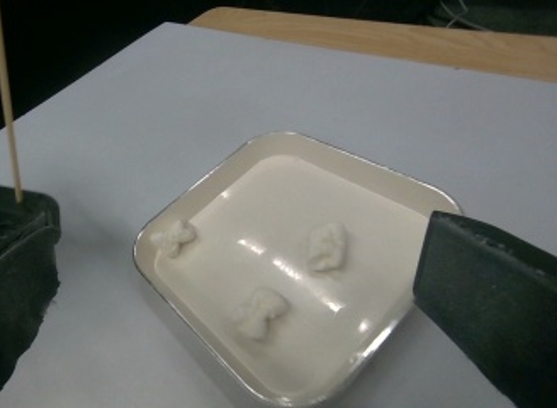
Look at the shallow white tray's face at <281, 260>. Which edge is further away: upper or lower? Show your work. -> Normal (right, down, forward): (-0.13, -0.65, -0.75)
Result: The upper edge
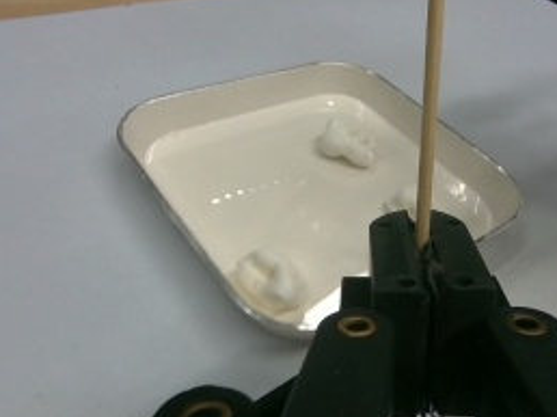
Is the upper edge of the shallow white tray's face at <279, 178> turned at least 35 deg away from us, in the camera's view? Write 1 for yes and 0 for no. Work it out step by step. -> Normal (right, down, forward): (0.05, -0.71, -0.70)
Result: 1
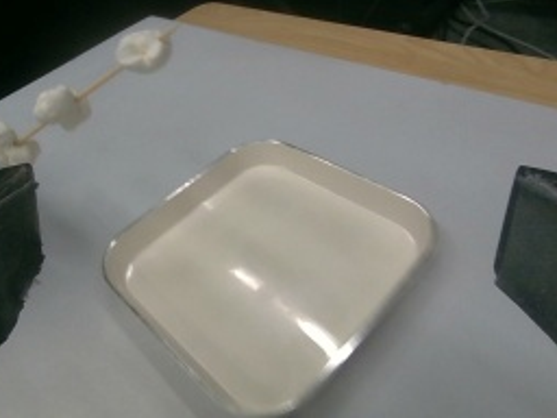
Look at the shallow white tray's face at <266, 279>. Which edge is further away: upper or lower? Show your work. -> Normal (right, down, forward): (-0.14, -0.68, -0.72)
Result: The upper edge
